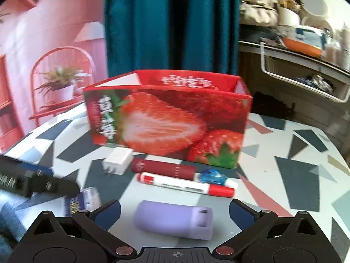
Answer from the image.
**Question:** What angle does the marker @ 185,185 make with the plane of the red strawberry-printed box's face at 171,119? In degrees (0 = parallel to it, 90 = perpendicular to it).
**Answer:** 3 deg.

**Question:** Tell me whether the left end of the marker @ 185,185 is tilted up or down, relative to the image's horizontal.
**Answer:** Up.

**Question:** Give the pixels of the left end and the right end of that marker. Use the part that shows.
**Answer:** 137,176 and 234,193

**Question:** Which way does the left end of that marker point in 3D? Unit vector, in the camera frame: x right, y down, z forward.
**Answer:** x=-0.97, y=-0.11, z=0.22

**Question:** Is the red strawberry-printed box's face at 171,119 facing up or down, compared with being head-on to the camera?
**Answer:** Down.

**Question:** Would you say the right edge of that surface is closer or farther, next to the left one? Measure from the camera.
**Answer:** Closer.

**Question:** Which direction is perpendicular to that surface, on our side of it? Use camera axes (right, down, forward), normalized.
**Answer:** x=-0.29, y=0.43, z=-0.86

